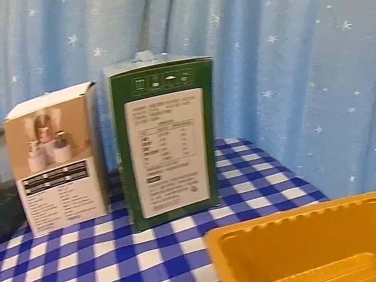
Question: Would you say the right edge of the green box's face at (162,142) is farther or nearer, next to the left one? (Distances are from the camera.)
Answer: Farther

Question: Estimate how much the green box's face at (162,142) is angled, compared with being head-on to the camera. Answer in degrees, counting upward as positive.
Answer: -16

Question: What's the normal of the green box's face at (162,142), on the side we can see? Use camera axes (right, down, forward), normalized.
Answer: [0.28, 0.26, -0.92]

